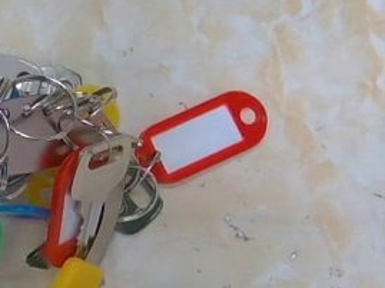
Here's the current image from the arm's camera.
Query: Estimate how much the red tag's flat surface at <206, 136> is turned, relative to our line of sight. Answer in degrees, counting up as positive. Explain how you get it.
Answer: Normal (right, down, forward): x=0.36, y=-0.13, z=-0.92
Result: 9
